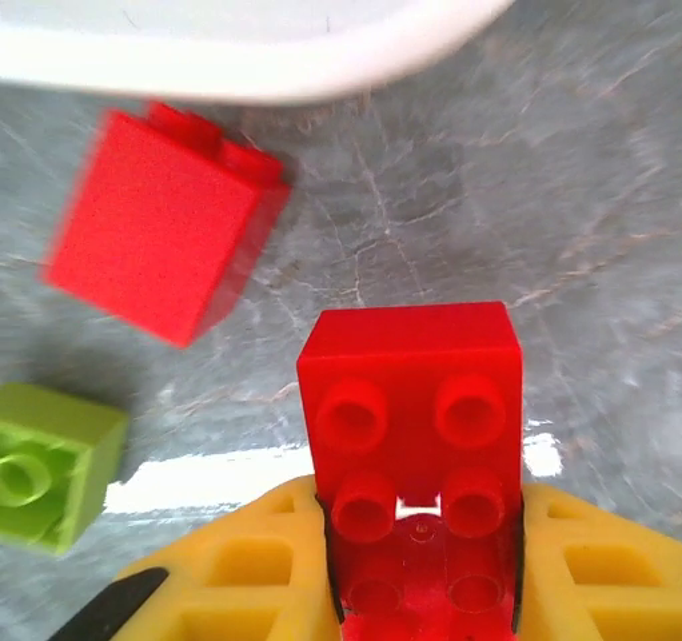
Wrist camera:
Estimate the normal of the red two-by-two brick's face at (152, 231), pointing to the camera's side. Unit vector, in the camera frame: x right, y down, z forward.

x=-0.13, y=0.26, z=-0.96

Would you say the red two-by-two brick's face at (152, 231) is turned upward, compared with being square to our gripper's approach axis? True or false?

true

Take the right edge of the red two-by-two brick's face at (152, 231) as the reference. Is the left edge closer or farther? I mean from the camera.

farther

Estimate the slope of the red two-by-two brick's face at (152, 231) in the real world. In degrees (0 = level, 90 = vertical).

1°

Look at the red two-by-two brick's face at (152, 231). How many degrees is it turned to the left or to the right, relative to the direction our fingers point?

2° right

